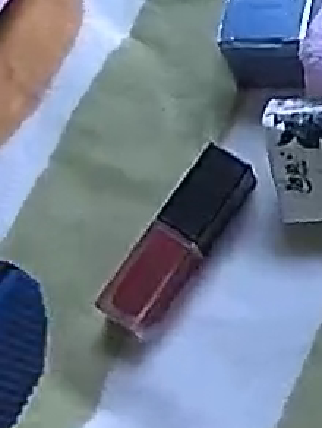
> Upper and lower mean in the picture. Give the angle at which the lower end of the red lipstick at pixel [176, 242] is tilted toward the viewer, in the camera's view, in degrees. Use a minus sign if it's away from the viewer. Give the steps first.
Ends: lower [116, 326]; upper [237, 158]
Axis, upper to lower (right, down, forward): (-0.59, 0.80, -0.09)
Result: 5
